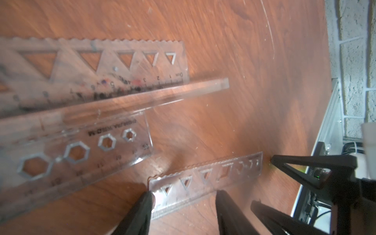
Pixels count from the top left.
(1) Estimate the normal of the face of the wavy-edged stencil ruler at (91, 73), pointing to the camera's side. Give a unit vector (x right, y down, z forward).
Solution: [0.54, 0.08, -0.84]
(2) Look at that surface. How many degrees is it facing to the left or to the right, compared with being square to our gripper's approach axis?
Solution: 34 deg to the right
